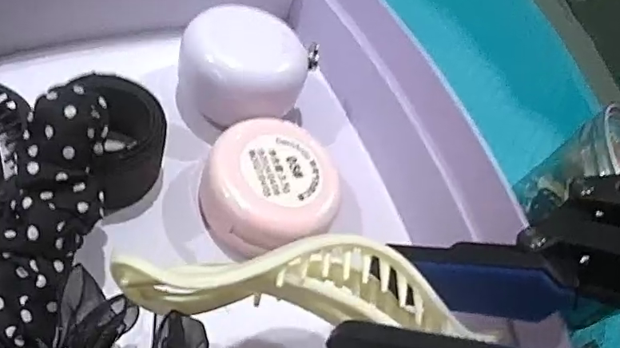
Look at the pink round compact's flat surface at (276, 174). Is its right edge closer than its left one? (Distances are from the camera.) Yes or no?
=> No
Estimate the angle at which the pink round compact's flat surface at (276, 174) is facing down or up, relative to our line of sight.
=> Up by 34 degrees
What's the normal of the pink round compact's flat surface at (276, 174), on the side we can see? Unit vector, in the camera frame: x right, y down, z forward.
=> x=0.34, y=-0.54, z=-0.77
